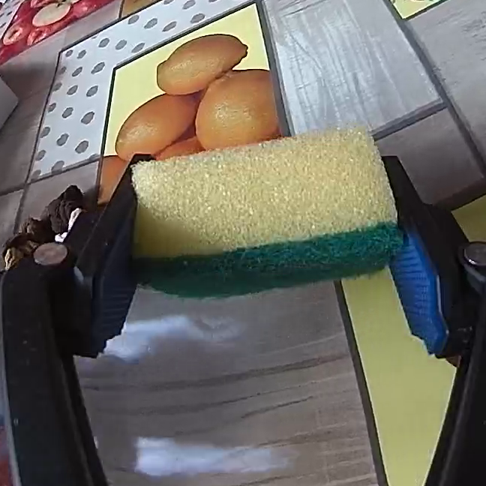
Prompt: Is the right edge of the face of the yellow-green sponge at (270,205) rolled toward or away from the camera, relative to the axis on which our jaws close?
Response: toward

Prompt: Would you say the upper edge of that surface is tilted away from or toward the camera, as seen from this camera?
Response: away

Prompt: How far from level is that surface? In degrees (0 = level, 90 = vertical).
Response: 17°

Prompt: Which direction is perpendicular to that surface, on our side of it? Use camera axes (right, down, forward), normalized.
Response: (-0.18, -0.33, -0.93)

